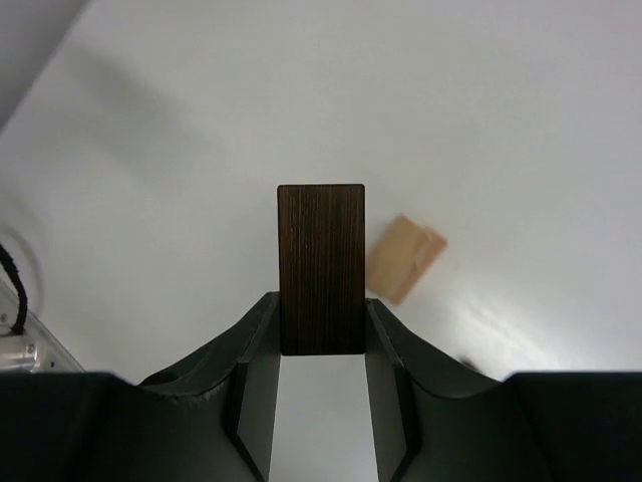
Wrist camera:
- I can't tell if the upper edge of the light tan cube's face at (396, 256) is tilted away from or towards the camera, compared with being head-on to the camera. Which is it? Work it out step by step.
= Normal (right, down, forward): [-0.24, -0.21, -0.95]
Result: away
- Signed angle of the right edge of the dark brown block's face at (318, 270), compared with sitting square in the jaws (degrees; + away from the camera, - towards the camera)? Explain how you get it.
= Normal (right, down, forward): [-0.01, 0.10, -0.99]
Line between the fingertips: [1.00, -0.01, -0.01]
Result: 0
